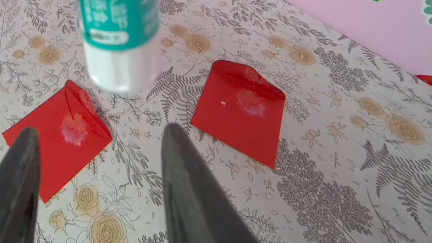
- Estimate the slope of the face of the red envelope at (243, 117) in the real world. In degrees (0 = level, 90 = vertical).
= 2 deg
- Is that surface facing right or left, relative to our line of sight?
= Right
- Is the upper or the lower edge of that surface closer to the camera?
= Lower
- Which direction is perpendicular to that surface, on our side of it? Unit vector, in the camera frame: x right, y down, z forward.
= (0.19, -0.56, -0.81)
